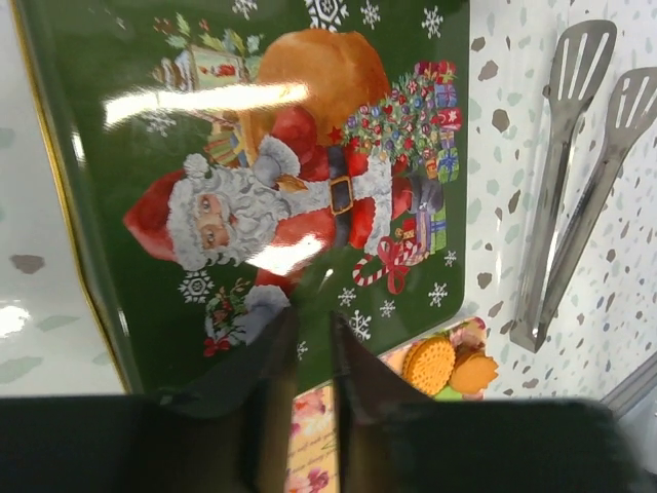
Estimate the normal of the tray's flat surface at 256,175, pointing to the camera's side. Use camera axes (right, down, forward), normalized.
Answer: x=0.52, y=0.21, z=-0.83
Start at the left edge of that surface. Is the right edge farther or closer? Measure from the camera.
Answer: Farther.
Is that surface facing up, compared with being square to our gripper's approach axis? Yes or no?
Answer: Yes.
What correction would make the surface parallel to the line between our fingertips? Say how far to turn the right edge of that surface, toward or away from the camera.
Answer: Turn it toward the camera by 31 deg.
